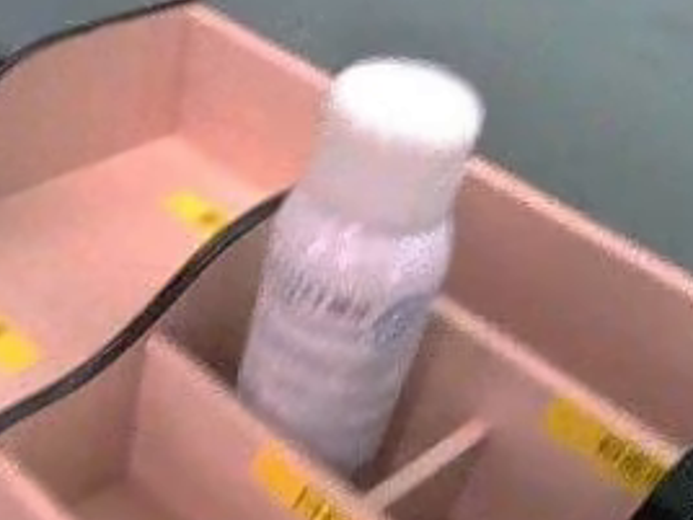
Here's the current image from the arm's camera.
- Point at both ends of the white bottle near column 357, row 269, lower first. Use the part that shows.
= column 296, row 460 and column 421, row 62
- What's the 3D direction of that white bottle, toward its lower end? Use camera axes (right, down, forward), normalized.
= x=-0.24, y=0.85, z=0.47
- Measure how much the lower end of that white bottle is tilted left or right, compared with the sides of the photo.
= 17° left.
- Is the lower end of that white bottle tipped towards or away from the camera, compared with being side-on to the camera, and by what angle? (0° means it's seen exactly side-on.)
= 30° away.
